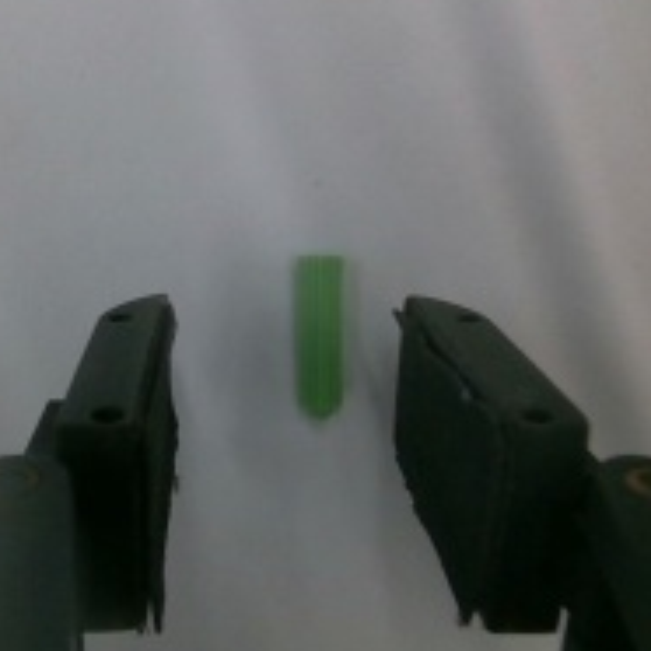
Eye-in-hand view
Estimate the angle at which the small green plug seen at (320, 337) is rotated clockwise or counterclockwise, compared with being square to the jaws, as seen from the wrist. Counterclockwise by 2 degrees.
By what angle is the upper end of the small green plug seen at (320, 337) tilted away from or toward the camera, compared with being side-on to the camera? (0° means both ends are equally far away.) Toward by 6 degrees.
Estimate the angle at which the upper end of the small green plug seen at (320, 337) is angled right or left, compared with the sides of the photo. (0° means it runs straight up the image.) Left by 1 degree.
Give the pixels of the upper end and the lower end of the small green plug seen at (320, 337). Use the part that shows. (318, 256) and (321, 418)
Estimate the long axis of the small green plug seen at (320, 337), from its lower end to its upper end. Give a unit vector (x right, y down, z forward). (-0.01, -1.00, -0.08)
